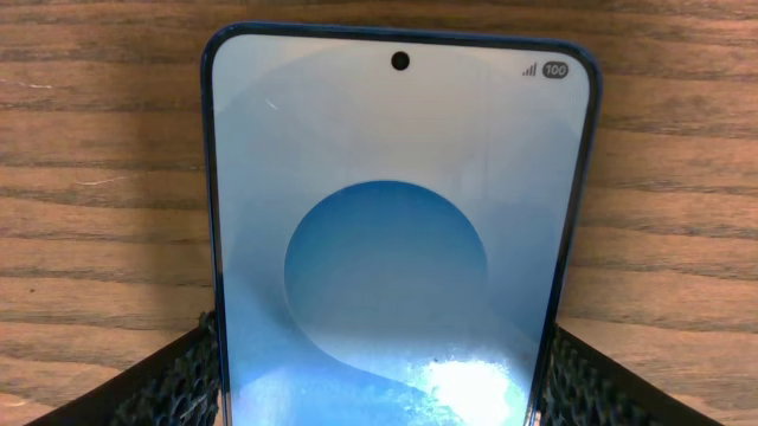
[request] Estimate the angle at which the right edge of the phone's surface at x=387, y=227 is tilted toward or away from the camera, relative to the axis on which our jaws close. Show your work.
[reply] Normal (right, down, forward): x=-0.02, y=0.30, z=-0.95
Line between the fingertips: x=1.00, y=0.01, z=-0.01
Result: Toward by 1 deg.
